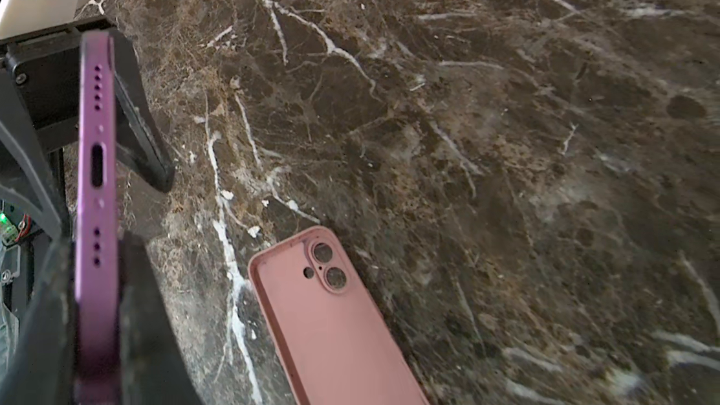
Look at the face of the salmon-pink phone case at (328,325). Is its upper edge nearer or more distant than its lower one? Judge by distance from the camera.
More distant
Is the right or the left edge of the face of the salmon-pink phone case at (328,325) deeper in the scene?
The left edge
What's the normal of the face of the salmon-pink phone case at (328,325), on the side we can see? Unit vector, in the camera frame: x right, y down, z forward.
[-0.14, -0.38, -0.91]
